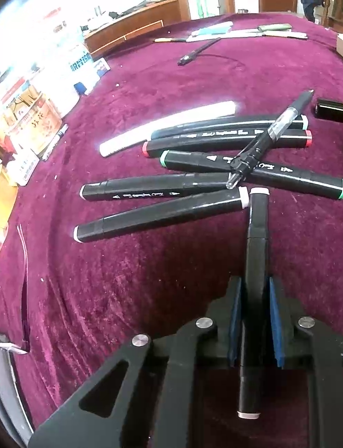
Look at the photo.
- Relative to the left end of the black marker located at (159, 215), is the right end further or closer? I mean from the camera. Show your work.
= Ends: right (248, 195); left (73, 238)
Axis, left to right (right, down, forward): x=0.92, y=-0.20, z=-0.33
Result: closer
